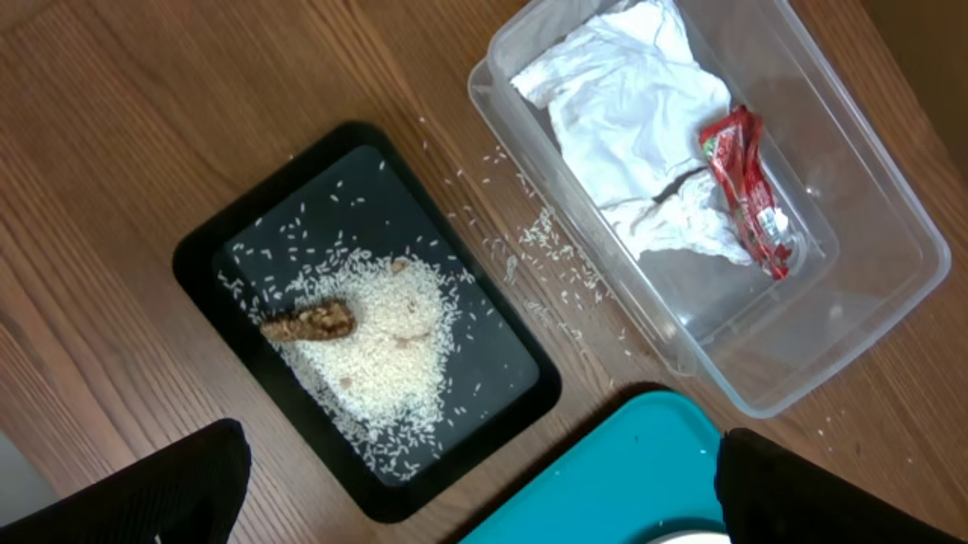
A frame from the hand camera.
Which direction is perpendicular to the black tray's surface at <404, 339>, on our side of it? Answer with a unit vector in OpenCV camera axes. [0.09, 0.04, -1.00]
